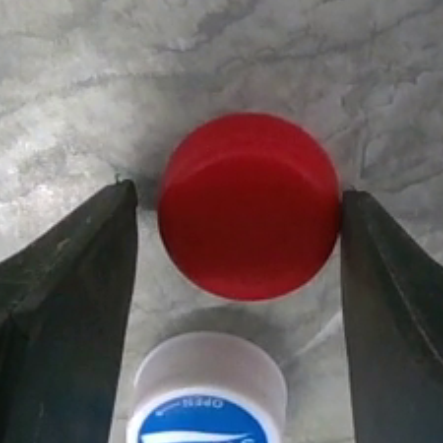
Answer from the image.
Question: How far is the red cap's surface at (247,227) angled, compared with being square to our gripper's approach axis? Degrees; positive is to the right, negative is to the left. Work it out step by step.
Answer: Normal (right, down, forward): x=-0.07, y=0.44, z=-0.90
Fingers: x=0.04, y=-0.85, z=0.53
Result: -1

